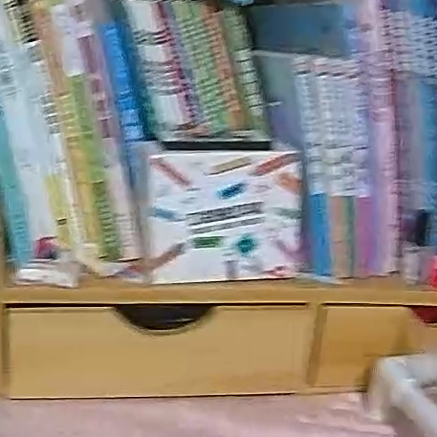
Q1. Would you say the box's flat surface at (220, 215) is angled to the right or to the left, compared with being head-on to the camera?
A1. Right.

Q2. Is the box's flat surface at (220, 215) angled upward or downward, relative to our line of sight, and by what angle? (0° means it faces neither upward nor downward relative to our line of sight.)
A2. Down by 14°.

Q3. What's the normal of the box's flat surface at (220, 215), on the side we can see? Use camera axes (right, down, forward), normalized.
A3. (0.29, 0.23, -0.93)

